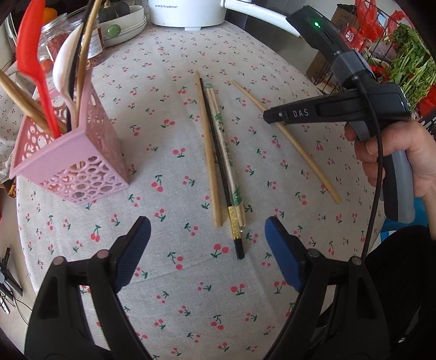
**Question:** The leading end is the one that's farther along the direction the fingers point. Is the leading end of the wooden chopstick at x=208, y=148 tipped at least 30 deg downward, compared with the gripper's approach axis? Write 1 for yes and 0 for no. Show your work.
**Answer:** Ends: upper x=197, y=70; lower x=219, y=226
Axis, lower to upper (right, down, forward): (-0.14, -0.93, 0.35)
Fingers: (-0.07, -0.30, 0.95)
Result: 0

